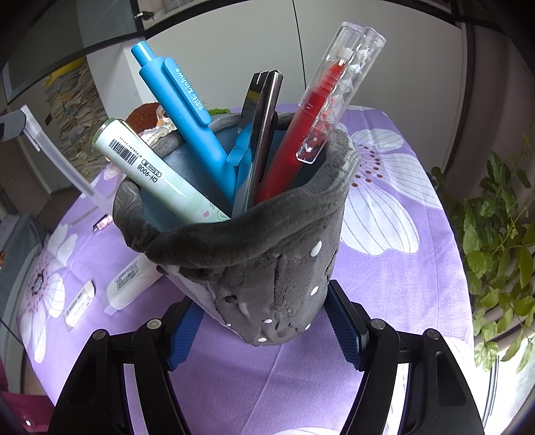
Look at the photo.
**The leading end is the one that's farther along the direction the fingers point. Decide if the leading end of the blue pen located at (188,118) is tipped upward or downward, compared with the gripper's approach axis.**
Downward.

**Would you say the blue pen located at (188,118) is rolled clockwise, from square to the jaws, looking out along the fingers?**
No.

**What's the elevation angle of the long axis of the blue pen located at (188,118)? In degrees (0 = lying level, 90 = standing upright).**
74 degrees.

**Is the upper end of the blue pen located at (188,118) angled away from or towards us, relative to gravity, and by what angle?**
10 degrees away from us.

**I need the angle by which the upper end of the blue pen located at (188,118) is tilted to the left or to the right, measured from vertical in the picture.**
33 degrees to the left.

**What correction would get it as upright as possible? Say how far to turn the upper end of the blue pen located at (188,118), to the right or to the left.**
Turn it 13 degrees to the right.

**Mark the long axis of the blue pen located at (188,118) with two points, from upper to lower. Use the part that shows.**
(139,42) and (239,197)

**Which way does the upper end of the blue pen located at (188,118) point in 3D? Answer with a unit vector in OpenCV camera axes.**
[-0.40, -0.68, -0.62]

